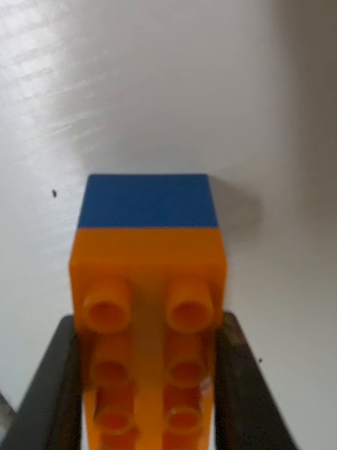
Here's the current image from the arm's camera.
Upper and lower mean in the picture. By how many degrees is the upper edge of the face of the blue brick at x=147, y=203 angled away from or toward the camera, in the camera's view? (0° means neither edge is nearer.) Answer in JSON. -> {"direction": "away", "degrees": 52}
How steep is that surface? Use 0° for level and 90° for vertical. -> 89°
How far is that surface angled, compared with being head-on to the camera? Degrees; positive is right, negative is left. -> 2
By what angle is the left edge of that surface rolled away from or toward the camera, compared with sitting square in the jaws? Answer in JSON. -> {"direction": "toward", "degrees": 1}
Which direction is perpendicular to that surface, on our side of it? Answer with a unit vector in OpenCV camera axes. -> x=0.06, y=-0.76, z=-0.65
